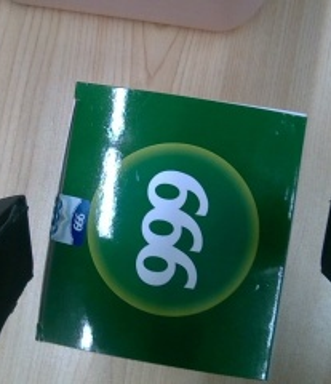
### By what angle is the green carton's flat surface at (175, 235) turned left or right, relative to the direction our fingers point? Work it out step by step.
Normal (right, down, forward): (0.03, -0.03, -1.00)
Fingers: (-0.07, -0.30, 0.95)
Result: left by 3°

